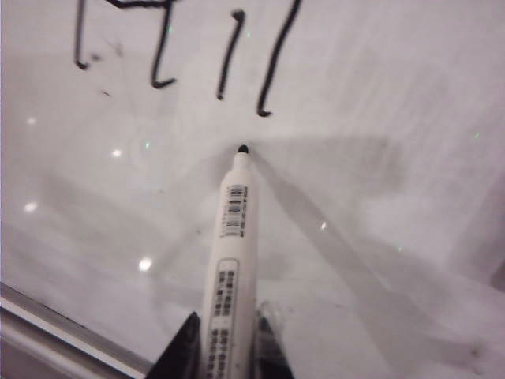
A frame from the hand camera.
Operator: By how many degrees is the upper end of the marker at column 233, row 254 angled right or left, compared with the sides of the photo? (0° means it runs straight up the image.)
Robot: right by 5 degrees
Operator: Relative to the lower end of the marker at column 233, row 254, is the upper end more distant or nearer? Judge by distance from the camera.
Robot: more distant
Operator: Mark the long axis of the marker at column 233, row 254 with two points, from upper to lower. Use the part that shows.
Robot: column 242, row 145 and column 223, row 378
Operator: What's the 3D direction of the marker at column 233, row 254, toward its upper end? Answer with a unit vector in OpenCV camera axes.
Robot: [0.03, -0.65, 0.76]
